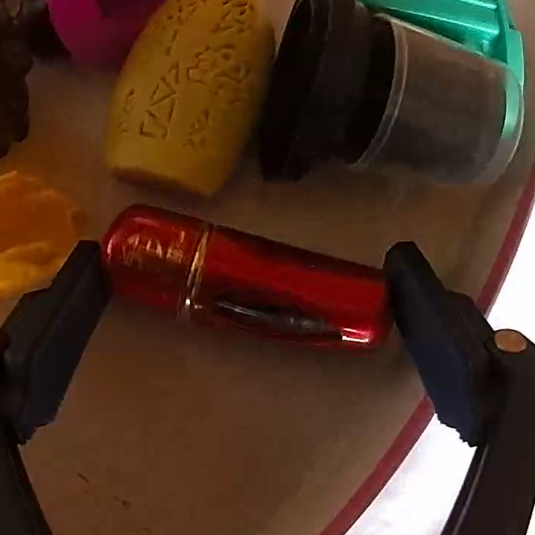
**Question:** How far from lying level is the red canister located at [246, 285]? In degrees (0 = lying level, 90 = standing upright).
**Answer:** 0°

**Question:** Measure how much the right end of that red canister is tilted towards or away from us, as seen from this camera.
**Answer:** away from us by 1°

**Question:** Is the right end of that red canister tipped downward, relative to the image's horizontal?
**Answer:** yes

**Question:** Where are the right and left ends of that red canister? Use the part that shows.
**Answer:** [392, 321] and [103, 238]

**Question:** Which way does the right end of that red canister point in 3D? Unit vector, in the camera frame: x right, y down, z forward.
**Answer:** (0.96, 0.28, 0.05)

